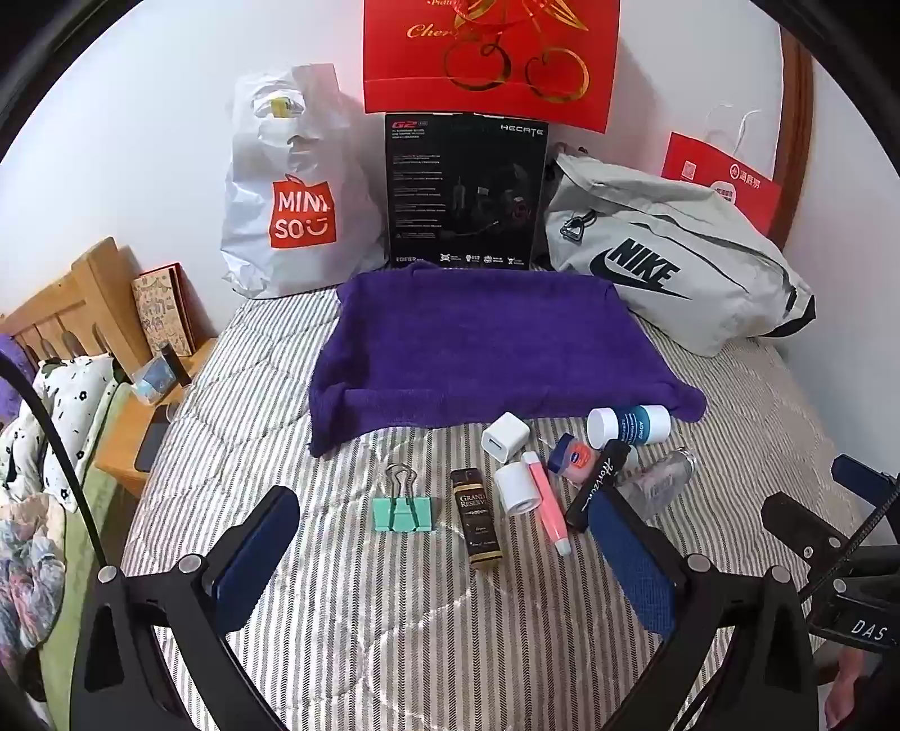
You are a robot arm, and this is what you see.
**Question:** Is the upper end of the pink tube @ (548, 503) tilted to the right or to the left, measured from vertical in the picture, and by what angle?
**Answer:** To the left by 18 degrees.

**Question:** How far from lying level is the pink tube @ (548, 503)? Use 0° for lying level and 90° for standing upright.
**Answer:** 3 degrees.

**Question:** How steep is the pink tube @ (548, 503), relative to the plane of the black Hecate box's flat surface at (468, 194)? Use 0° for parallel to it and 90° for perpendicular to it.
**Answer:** 81 degrees.

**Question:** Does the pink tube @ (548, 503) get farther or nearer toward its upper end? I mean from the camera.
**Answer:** Farther.

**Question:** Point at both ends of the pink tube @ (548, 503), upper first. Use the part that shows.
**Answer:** (531, 450) and (564, 556)

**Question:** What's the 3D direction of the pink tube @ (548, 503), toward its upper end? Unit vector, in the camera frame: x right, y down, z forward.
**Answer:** (-0.18, -0.71, 0.68)

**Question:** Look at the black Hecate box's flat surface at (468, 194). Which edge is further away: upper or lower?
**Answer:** The lower edge.

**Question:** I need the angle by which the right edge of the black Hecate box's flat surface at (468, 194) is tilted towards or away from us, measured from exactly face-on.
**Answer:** Away from us by 4 degrees.

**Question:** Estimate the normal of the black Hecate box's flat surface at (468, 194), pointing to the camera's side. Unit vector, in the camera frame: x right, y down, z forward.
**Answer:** (0.02, 0.69, -0.72)

